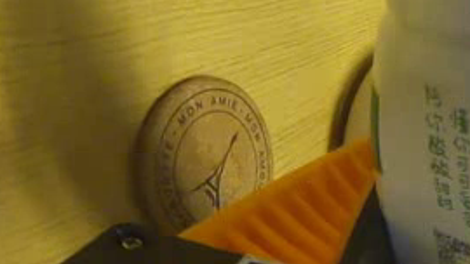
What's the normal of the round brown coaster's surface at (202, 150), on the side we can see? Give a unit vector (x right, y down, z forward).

[0.84, 0.06, -0.54]

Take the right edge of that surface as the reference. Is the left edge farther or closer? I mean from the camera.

closer

